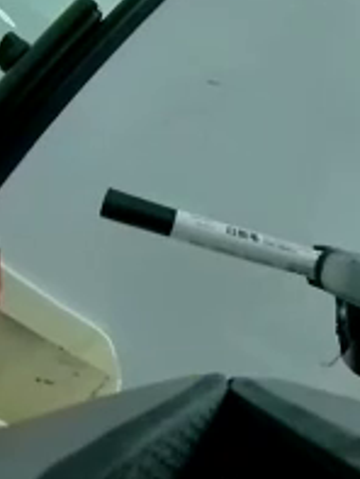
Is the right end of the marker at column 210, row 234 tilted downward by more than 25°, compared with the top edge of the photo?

nope

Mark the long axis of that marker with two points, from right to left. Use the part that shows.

column 318, row 265 and column 103, row 201

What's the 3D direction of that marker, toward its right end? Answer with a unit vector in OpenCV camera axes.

(0.96, 0.29, 0.01)

